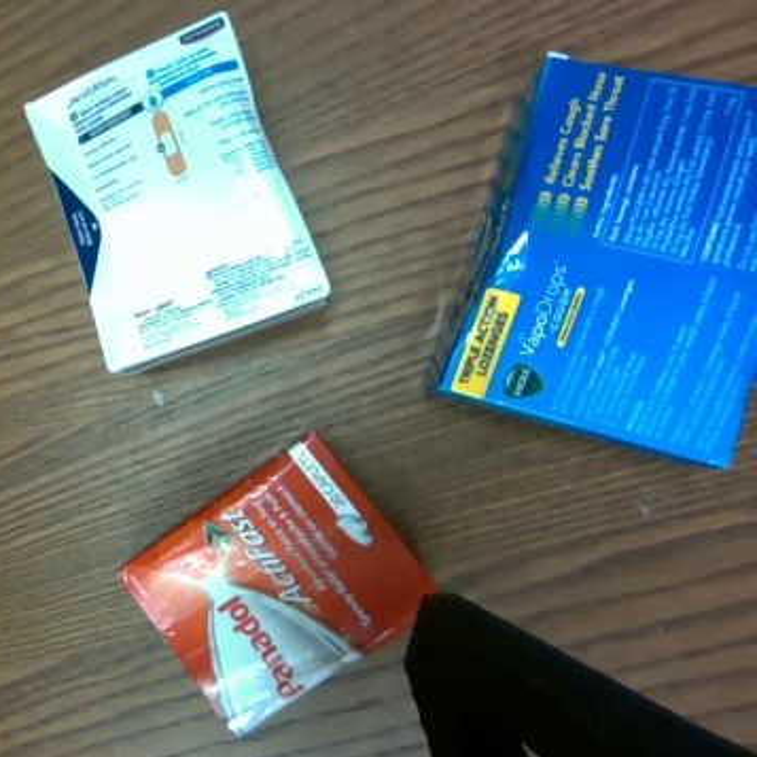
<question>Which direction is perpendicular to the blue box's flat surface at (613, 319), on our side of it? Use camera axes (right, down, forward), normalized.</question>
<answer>x=0.10, y=0.01, z=-0.99</answer>
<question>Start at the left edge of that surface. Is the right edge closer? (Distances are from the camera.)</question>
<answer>no</answer>
